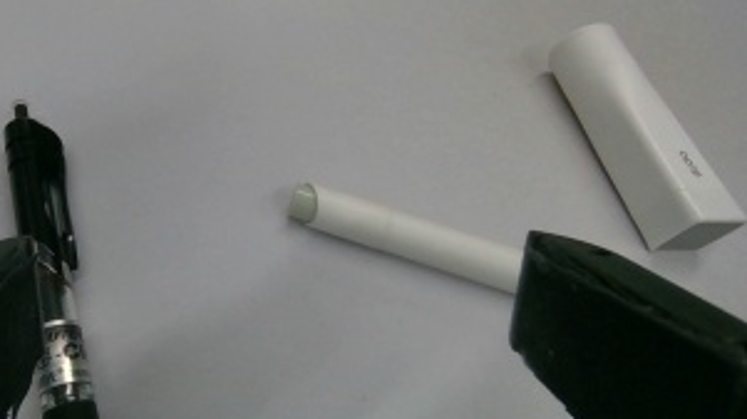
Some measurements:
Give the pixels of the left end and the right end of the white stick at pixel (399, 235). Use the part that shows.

(289, 200) and (522, 275)

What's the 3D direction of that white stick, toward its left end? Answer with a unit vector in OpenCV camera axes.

(-0.92, -0.31, -0.24)

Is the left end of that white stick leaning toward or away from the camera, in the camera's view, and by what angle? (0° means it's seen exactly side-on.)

18 deg toward

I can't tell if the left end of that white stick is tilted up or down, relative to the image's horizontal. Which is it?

up

